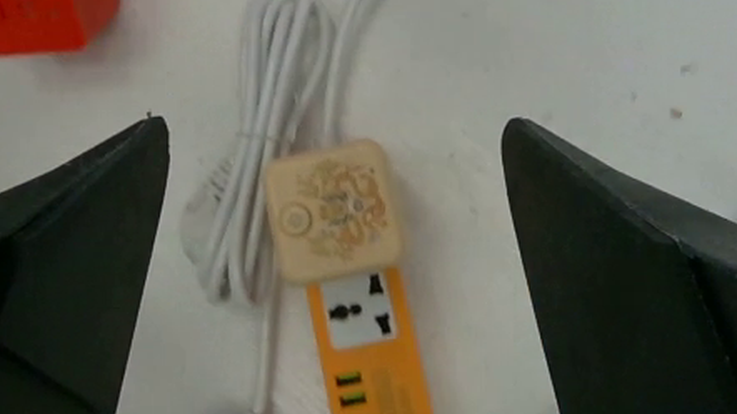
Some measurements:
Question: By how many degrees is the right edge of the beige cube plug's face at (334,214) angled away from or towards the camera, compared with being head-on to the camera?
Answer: Towards by 8 degrees.

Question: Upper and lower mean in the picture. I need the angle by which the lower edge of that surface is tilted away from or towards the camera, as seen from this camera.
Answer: Away by 2 degrees.

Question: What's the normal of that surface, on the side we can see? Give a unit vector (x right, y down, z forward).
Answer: [-0.09, 0.02, -1.00]

